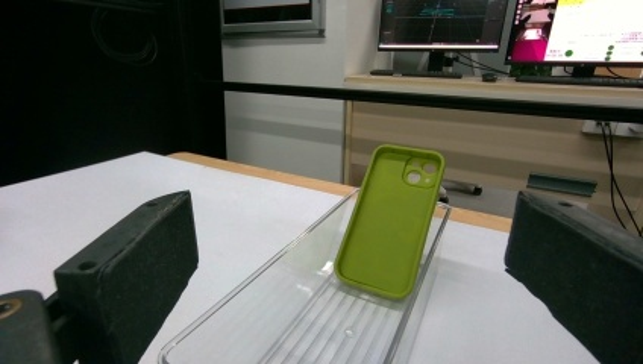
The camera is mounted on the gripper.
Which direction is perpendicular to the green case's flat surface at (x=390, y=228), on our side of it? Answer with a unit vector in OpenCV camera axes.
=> [-0.30, -0.47, -0.83]
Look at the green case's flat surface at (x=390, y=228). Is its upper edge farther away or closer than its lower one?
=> Farther away.
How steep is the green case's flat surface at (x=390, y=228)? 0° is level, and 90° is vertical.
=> 44 degrees.
